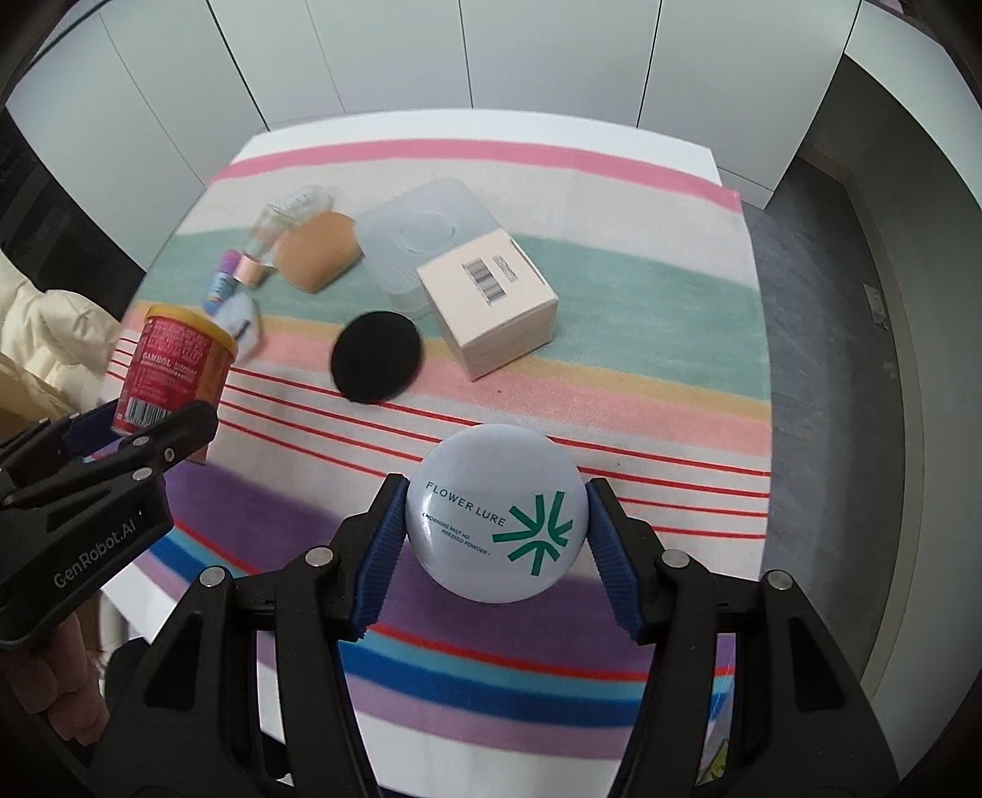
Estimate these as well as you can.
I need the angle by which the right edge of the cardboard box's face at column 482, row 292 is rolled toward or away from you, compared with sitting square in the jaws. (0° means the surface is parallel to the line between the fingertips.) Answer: Toward me by 5 degrees
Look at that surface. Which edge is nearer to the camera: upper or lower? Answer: The lower edge
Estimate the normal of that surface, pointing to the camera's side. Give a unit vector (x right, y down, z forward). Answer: (-0.08, -0.28, -0.96)
